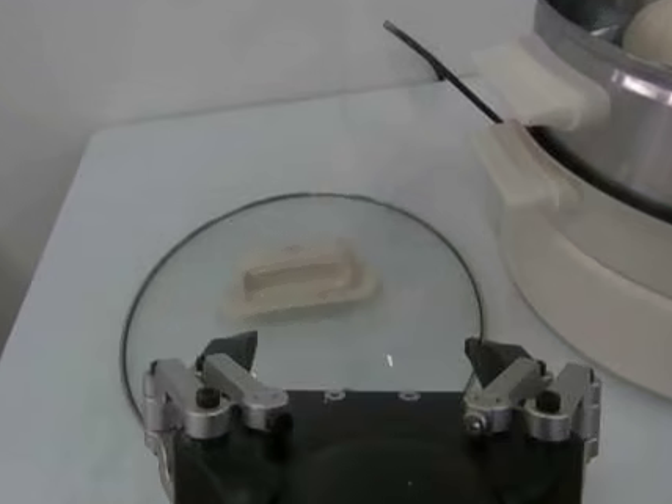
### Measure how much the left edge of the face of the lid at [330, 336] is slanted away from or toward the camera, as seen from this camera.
away from the camera by 4°

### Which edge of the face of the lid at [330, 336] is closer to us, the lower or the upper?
the lower edge

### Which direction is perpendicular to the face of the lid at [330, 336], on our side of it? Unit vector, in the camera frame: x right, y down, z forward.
x=-0.05, y=-0.68, z=-0.73

